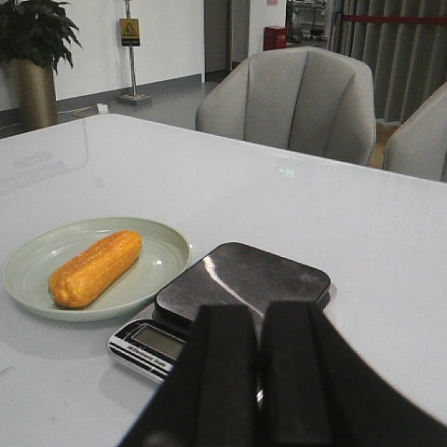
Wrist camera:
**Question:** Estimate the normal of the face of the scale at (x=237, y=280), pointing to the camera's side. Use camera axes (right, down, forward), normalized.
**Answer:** (0.01, -0.88, -0.47)

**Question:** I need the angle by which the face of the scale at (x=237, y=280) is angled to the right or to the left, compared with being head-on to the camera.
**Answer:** 2 degrees right

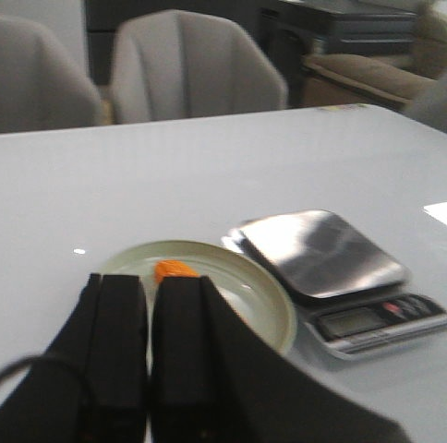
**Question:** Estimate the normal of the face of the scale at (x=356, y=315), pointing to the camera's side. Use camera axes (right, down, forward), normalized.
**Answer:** (0.16, -0.78, -0.60)

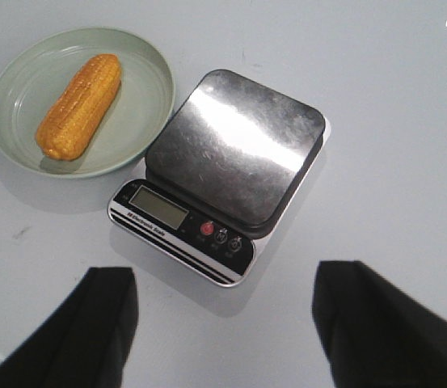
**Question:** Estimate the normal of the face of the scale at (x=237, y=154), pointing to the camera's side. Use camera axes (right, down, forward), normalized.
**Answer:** (-0.02, -0.41, -0.91)

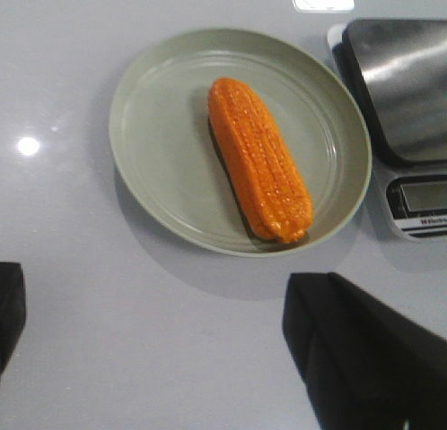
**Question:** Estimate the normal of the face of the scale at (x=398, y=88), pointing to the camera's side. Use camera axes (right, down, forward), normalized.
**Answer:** (0.27, -0.36, -0.89)

